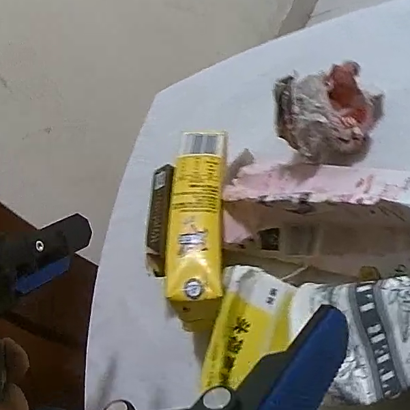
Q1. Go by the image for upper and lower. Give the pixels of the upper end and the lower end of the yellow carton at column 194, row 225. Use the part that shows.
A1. column 205, row 129 and column 194, row 322

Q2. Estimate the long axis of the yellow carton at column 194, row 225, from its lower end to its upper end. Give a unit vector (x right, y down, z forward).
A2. x=0.07, y=-0.82, z=0.57

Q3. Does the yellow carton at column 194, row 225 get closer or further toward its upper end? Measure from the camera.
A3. further

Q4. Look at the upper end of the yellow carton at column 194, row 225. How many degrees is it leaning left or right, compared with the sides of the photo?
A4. right by 3°

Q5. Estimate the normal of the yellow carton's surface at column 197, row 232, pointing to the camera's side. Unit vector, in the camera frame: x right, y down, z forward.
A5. x=-0.01, y=-0.56, z=-0.83

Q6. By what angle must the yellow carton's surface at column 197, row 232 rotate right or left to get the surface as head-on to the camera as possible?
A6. turn it right by 3°

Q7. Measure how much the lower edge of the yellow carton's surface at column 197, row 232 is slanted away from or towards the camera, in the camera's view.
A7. towards the camera by 31°

